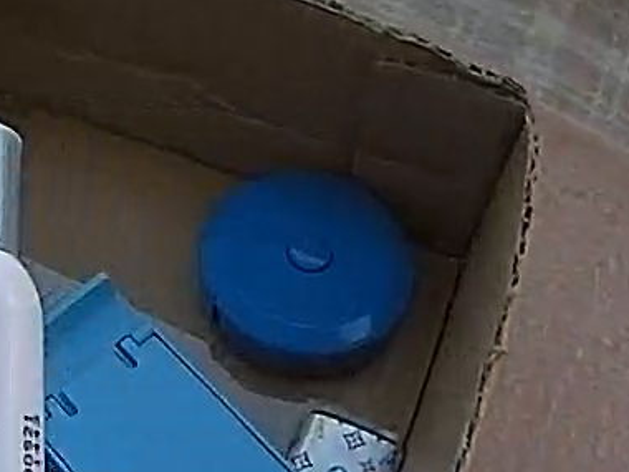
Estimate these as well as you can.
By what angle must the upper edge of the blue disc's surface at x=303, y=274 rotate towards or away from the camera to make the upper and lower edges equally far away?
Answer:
turn it towards the camera by 31 deg
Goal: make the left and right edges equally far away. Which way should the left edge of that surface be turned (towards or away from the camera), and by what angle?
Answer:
turn it away from the camera by 6 deg
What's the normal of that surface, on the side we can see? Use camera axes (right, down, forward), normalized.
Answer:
[0.10, -0.55, -0.83]
